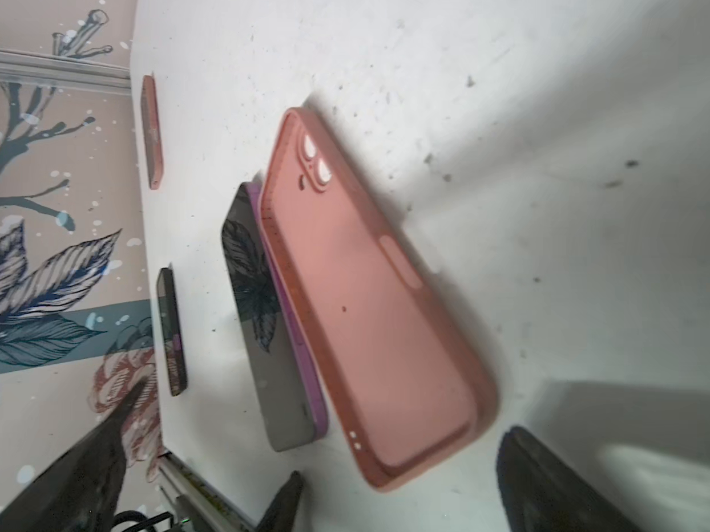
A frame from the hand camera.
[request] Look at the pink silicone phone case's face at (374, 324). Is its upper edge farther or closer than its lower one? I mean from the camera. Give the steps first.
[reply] Normal (right, down, forward): [-0.80, 0.11, -0.59]
Result: Closer.
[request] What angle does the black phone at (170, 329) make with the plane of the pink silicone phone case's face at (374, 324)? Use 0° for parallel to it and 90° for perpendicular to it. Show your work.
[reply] Ends: upper (162, 267); lower (179, 394)
Axis, lower to upper (right, down, forward): [-0.31, -0.92, 0.23]
Other normal: [-0.80, 0.11, -0.59]
Result: 0°.
